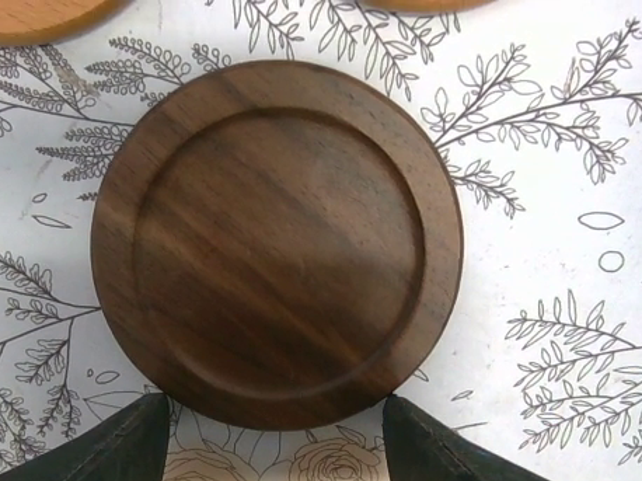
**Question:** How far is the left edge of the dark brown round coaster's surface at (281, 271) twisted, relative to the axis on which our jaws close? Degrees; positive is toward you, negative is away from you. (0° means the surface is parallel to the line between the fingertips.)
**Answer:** 1

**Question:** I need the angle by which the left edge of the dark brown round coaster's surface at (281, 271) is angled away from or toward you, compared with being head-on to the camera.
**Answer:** toward me by 1°

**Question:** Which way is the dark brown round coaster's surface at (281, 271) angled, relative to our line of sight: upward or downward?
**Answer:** downward

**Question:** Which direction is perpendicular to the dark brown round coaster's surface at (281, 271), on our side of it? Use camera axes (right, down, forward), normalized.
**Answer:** (0.08, 0.13, -0.99)

